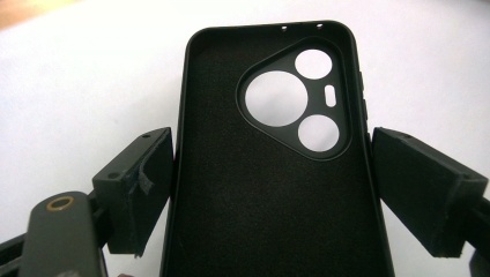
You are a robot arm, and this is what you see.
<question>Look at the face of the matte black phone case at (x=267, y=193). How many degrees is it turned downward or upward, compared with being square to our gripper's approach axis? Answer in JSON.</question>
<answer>{"direction": "up", "degrees": 37}</answer>
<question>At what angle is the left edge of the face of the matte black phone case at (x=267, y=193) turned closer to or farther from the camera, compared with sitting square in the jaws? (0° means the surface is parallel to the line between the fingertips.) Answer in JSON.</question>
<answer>{"direction": "farther", "degrees": 5}</answer>
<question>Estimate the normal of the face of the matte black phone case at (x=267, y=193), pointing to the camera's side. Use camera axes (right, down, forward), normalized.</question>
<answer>(-0.09, -0.33, -0.94)</answer>
